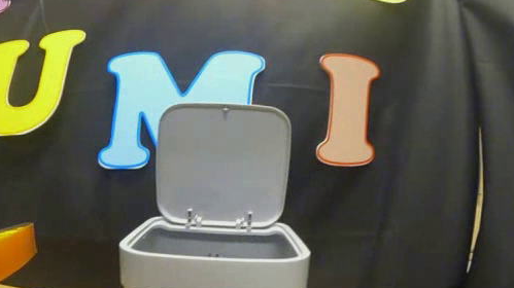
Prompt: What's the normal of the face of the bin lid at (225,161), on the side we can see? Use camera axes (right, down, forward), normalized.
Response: x=0.12, y=0.06, z=-0.99

